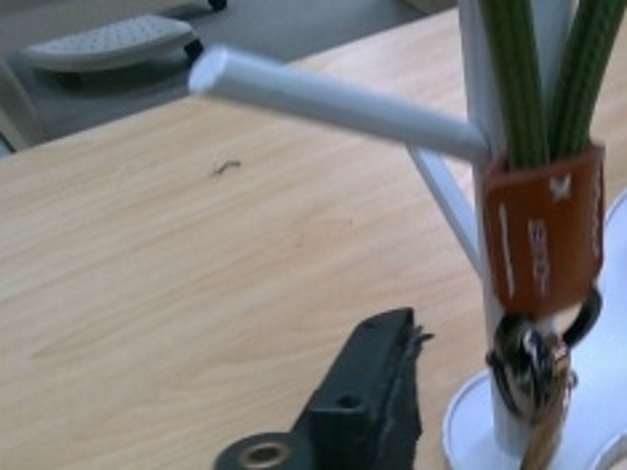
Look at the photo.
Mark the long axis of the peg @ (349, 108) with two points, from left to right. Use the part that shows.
(189, 66) and (489, 145)
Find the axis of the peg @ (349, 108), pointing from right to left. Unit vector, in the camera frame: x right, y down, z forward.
x=-0.85, y=-0.04, z=-0.52
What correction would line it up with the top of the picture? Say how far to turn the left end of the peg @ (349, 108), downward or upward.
Turn it down by 15 degrees.
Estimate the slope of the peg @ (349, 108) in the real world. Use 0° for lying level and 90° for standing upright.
34 degrees.
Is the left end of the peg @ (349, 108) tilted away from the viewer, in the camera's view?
Nope.
